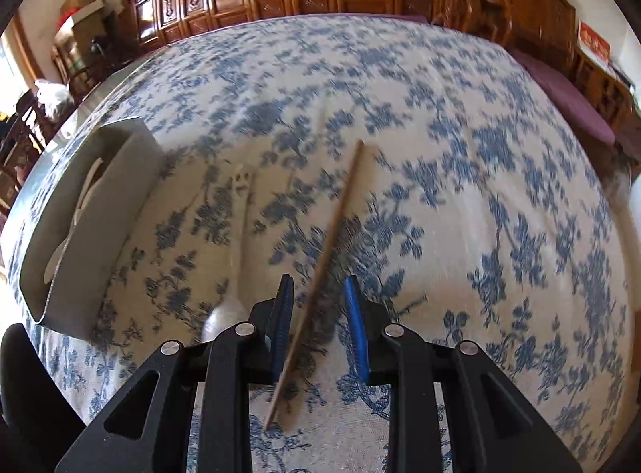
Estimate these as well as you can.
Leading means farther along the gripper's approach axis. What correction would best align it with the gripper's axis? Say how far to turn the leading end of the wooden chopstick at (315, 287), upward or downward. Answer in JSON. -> {"turn": "down", "degrees": 47}
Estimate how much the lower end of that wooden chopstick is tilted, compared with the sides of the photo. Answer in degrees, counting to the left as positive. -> 18
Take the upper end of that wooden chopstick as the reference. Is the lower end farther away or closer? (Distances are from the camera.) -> closer
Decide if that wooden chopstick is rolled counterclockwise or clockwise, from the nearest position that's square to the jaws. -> CW
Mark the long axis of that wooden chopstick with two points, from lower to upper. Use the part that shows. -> (265, 429) and (361, 140)
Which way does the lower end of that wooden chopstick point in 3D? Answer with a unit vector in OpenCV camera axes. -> [-0.30, 0.86, -0.41]
